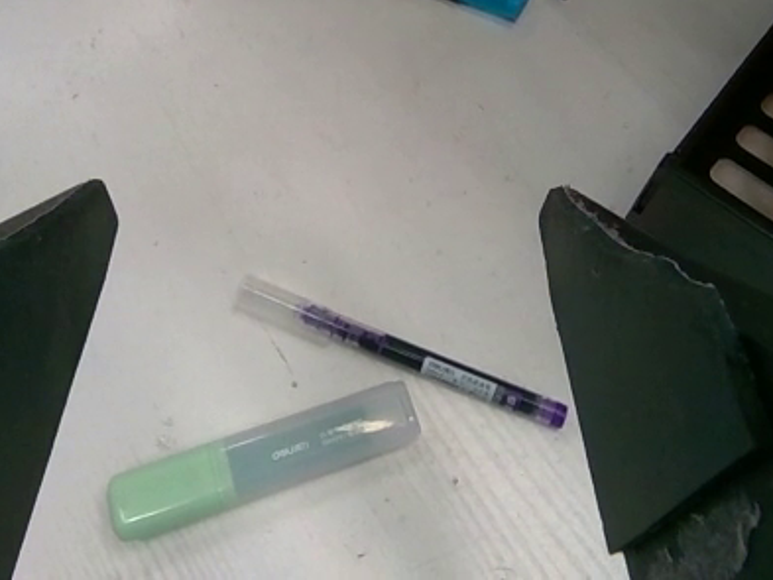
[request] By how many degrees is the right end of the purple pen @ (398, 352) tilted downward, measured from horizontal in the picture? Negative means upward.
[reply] 21
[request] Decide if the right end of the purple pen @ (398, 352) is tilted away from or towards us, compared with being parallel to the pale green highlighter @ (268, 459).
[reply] Towards us
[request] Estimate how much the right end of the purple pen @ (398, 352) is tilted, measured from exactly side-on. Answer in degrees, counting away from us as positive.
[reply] -8
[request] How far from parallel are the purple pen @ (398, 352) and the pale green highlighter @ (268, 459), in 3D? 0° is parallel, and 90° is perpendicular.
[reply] 42 deg
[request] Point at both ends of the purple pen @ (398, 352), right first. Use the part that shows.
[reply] (567, 418) and (238, 290)
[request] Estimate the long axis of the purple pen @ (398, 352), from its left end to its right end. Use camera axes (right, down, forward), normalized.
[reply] x=0.93, y=0.33, z=-0.17
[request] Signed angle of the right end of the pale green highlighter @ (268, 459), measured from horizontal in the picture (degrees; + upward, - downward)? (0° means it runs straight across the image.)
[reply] 19
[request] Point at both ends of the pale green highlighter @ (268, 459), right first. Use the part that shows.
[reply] (414, 408) and (109, 514)
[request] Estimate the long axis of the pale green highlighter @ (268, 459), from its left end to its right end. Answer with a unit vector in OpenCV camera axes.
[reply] x=0.94, y=-0.29, z=0.19
